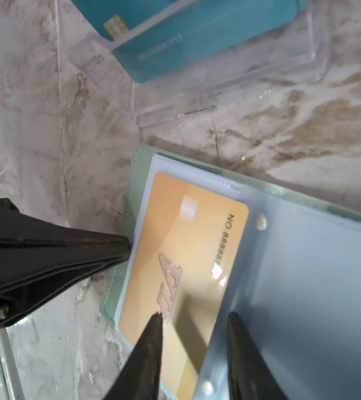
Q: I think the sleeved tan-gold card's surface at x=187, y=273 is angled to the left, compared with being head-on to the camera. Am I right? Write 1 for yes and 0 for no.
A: 1
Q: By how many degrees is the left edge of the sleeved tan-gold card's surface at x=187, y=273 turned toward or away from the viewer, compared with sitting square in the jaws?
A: Away from the viewer by 37 deg.
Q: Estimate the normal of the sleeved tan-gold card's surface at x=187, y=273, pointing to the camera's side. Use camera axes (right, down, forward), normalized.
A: (-0.65, -0.08, -0.76)
